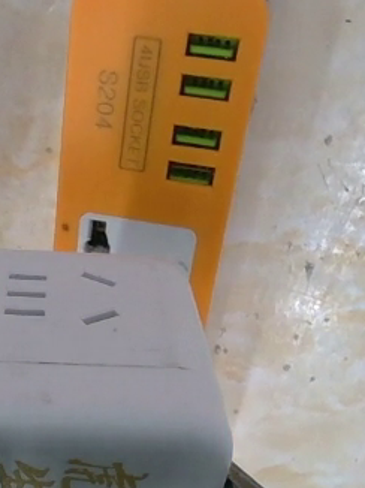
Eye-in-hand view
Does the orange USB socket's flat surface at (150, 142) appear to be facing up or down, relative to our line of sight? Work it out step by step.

Normal (right, down, forward): [-0.06, 0.33, -0.94]
Result: down

